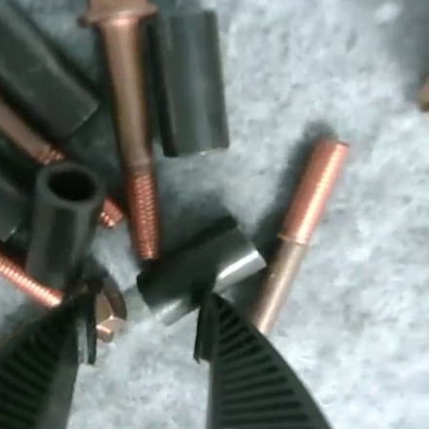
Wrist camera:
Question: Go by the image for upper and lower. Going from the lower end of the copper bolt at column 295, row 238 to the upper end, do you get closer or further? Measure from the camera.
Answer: closer

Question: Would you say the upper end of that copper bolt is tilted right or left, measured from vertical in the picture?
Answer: right

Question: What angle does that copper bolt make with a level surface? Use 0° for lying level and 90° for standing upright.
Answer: 0 degrees

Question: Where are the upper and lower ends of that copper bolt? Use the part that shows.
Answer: column 334, row 140 and column 258, row 331

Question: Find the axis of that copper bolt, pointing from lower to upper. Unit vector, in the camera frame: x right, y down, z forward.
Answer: (0.31, -0.93, -0.19)

